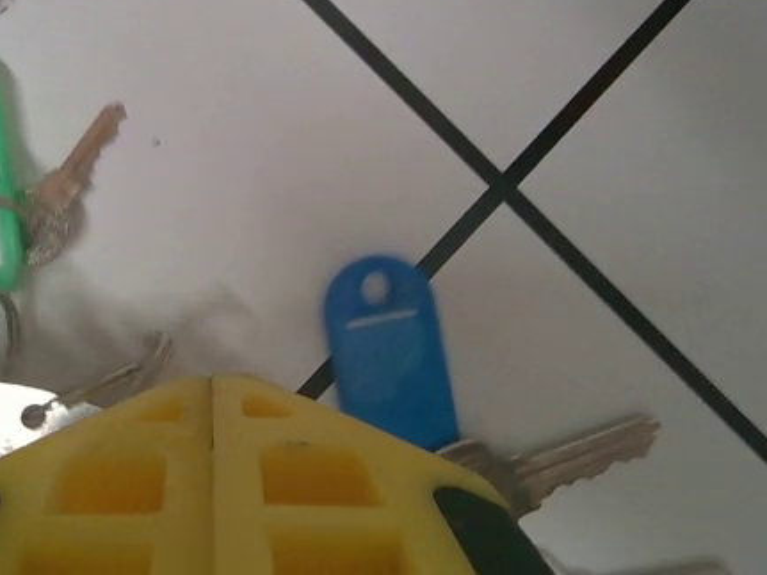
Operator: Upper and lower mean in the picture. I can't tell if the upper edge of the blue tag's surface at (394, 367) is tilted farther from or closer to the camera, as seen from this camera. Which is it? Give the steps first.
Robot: Normal (right, down, forward): (0.30, 0.10, -0.95)
Result: Closer.
